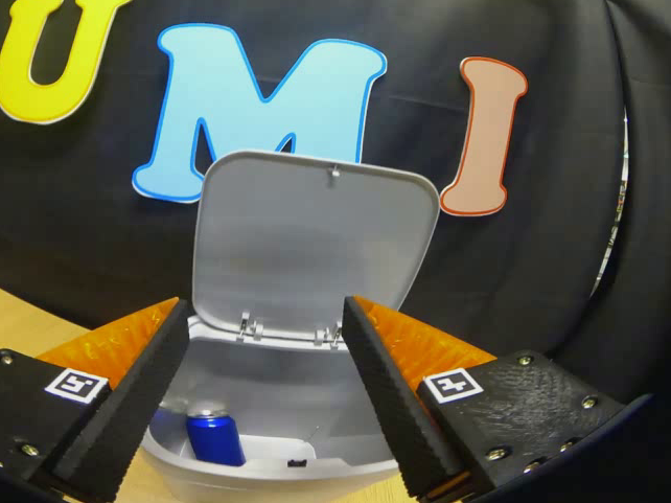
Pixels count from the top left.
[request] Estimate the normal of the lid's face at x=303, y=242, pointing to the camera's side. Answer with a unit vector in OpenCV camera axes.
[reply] [0.13, 0.53, -0.84]
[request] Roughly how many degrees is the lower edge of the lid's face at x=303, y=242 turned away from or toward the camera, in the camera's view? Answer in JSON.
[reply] {"direction": "away", "degrees": 30}
